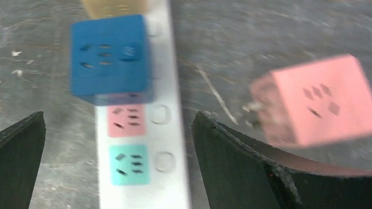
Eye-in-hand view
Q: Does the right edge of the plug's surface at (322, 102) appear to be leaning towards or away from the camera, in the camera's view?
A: Away from the camera
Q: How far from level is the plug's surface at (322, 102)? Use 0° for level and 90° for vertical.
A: 1°
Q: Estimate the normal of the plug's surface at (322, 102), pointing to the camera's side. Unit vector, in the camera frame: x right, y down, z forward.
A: [0.07, -0.15, -0.99]
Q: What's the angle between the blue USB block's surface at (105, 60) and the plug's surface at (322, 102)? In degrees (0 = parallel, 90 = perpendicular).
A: 2°
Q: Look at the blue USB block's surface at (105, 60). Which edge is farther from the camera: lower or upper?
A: The upper edge
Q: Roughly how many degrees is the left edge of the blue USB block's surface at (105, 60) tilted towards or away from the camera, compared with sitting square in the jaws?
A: 12° away from the camera
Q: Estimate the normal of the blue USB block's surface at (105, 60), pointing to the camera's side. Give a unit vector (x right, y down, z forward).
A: [0.04, -0.14, -0.99]
